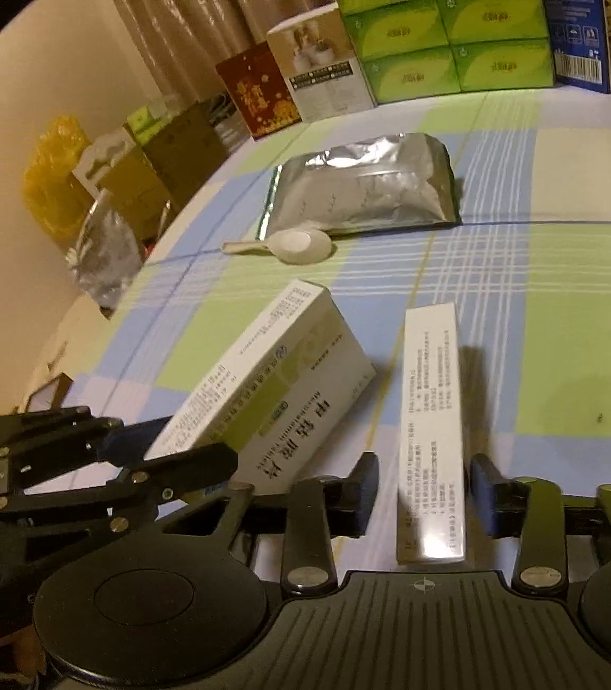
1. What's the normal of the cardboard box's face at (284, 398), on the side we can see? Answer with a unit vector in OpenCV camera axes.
x=0.58, y=0.27, z=-0.77
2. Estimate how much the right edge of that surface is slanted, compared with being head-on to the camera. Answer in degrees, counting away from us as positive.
35
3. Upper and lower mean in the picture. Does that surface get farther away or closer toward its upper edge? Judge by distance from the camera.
Closer.
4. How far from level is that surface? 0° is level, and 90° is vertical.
84 deg.
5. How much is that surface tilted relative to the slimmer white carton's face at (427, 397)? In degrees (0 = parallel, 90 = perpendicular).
84 deg.
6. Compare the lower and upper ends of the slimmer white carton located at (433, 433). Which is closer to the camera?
Lower.
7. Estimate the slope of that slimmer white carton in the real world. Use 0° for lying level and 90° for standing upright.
8 deg.
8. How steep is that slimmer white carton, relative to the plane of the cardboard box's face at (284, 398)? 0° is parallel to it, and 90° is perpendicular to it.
37 deg.
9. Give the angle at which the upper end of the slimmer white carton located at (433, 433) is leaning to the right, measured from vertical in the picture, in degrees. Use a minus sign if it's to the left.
-1
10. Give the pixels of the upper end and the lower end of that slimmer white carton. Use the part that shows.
(430, 303) and (434, 563)
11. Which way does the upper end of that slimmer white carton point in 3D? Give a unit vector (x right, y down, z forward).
x=0.20, y=-0.71, z=0.68
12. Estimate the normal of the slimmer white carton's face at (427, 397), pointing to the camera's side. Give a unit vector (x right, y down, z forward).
x=-0.38, y=-0.67, z=-0.64
